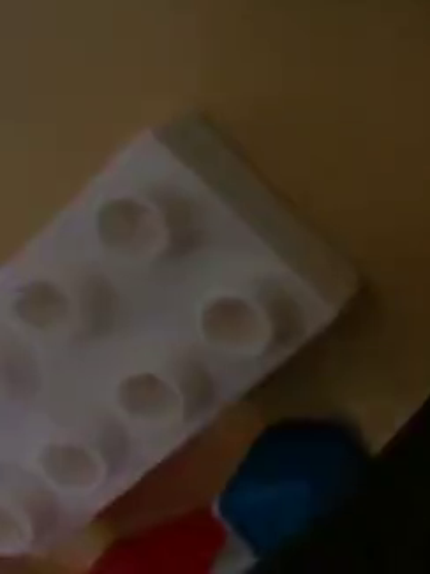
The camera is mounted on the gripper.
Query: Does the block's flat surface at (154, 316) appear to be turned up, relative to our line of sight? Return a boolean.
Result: false
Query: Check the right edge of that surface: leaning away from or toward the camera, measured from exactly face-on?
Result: toward
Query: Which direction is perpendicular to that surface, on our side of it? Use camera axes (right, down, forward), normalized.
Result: [-0.43, 0.41, -0.80]
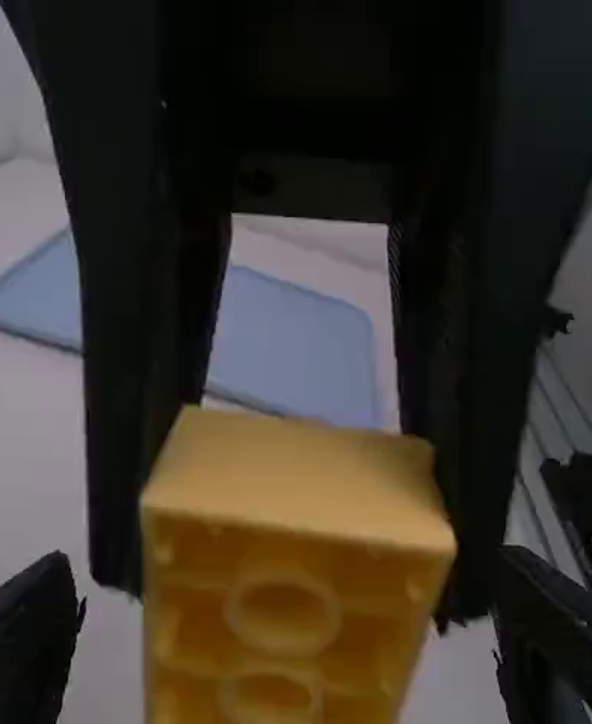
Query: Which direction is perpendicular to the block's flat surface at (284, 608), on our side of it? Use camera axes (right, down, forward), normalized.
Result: [-0.03, 0.42, -0.91]
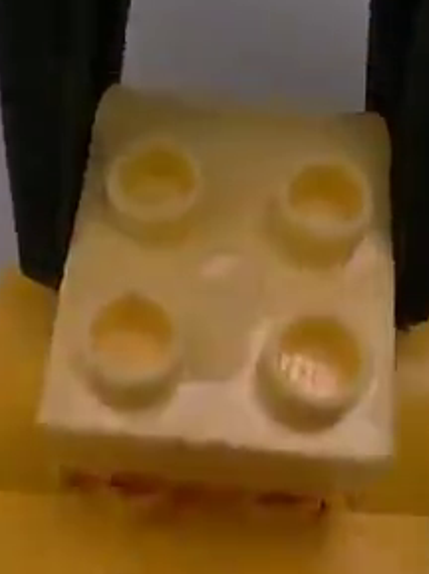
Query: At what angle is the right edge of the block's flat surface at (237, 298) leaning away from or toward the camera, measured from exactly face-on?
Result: away by 4 degrees
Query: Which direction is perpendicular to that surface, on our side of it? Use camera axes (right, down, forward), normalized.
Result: [0.03, -0.41, -0.91]
